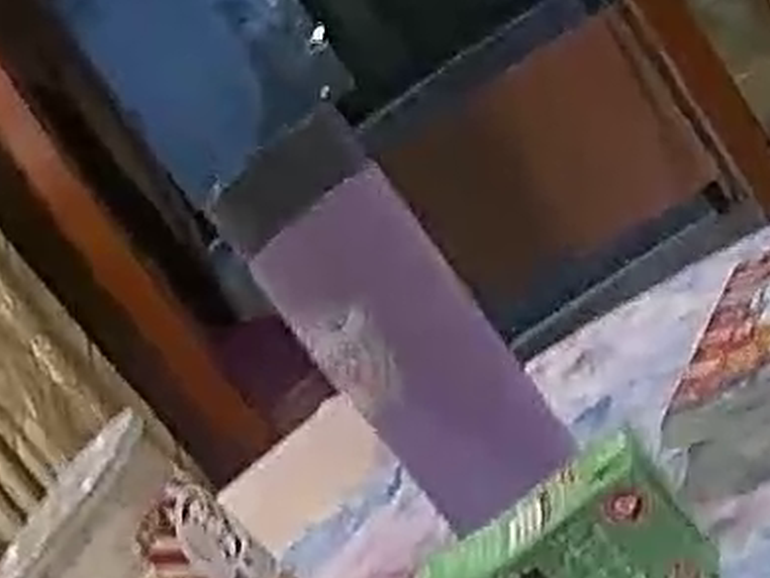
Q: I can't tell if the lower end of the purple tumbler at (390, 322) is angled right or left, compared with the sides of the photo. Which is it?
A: Right.
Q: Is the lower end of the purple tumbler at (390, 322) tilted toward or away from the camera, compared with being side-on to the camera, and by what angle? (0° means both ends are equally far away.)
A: Away from the camera by 5 deg.
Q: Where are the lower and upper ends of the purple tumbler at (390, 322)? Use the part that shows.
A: (522, 495) and (262, 149)
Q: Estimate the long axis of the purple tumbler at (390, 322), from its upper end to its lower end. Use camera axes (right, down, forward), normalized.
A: [0.61, 0.79, 0.05]
